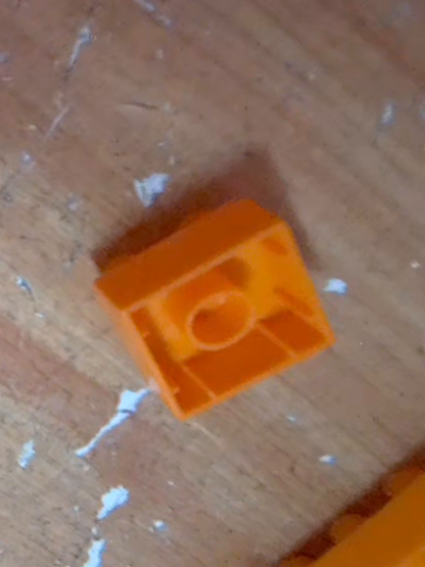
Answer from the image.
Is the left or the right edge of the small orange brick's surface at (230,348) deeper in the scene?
right
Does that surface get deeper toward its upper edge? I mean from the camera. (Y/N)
N
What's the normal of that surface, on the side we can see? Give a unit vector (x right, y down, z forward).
x=0.56, y=0.50, z=-0.66
